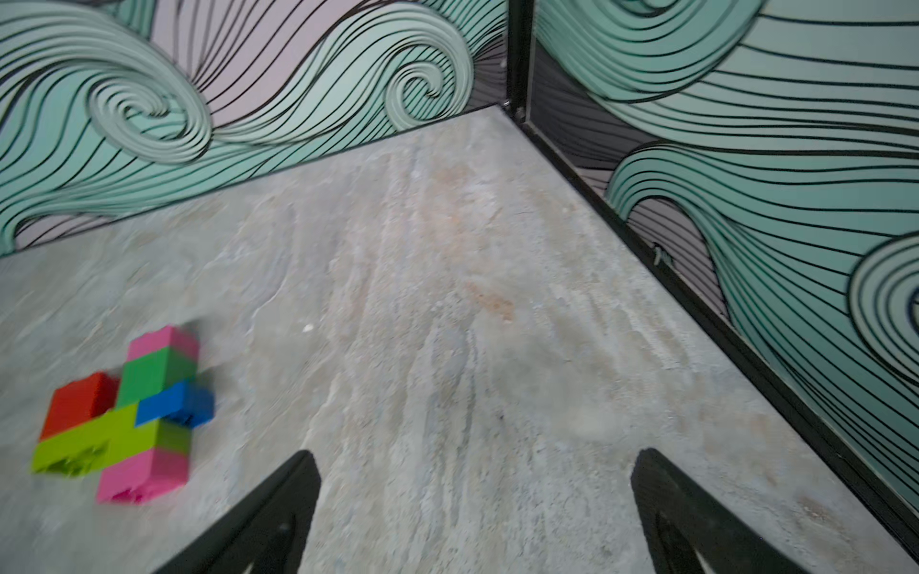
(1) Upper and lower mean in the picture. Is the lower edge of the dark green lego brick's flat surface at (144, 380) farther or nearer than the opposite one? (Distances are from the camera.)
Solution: Nearer
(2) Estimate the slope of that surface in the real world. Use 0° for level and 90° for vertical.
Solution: 1°
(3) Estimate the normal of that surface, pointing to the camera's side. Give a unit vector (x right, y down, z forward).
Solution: (-0.06, -0.58, -0.81)
